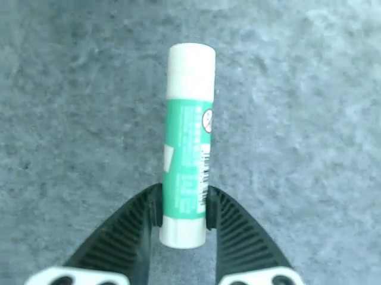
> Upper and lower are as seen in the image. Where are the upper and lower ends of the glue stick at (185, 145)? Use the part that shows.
(191, 42) and (179, 248)
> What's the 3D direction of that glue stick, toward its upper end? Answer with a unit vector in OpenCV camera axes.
[0.06, -1.00, -0.04]
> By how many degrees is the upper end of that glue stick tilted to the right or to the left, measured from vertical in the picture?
4 deg right
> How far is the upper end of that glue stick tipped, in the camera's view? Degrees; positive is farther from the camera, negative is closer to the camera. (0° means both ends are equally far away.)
-3
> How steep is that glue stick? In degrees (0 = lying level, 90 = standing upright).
1 deg
